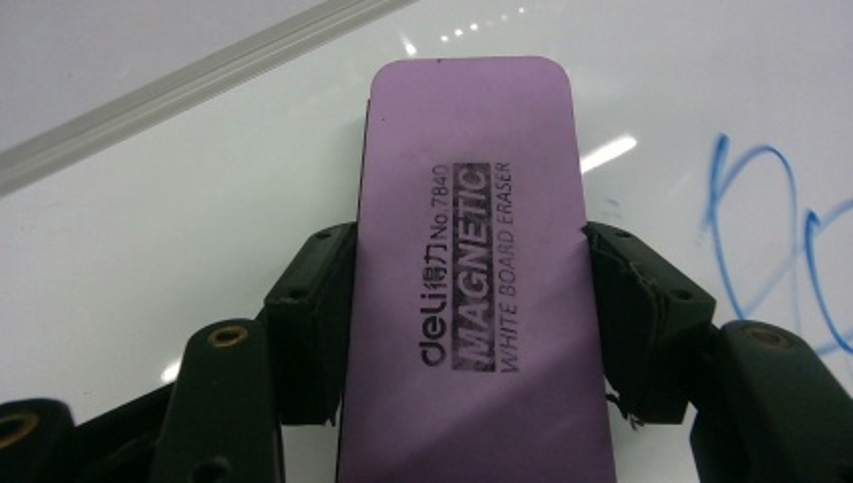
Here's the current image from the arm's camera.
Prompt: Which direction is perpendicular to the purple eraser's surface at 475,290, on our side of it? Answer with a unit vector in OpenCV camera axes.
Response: (-0.04, -0.32, -0.95)

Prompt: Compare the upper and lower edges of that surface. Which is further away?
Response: the upper edge

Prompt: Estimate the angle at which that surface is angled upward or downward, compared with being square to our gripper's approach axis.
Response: 36 deg upward

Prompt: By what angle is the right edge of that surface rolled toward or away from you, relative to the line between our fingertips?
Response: 2 deg toward me

